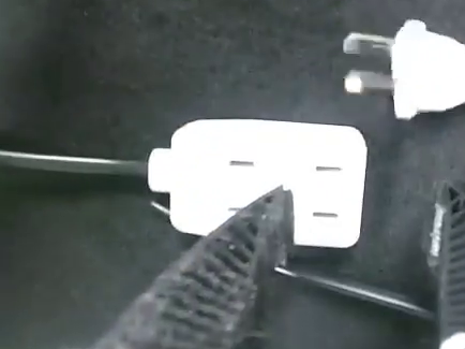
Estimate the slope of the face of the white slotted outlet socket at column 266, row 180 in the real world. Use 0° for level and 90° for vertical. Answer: 2 degrees
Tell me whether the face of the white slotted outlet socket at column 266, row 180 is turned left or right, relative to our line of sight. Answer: left
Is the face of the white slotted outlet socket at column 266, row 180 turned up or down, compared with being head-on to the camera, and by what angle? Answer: 11 degrees down
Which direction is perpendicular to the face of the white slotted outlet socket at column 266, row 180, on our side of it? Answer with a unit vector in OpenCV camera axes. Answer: [-0.24, 0.17, -0.96]
